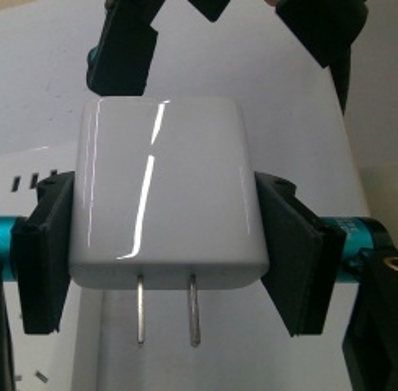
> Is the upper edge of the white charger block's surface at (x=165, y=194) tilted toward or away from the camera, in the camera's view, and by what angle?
28° away from the camera
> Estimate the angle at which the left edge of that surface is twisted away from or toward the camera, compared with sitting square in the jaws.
2° away from the camera
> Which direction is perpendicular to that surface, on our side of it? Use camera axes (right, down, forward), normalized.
[0.14, -0.47, -0.87]
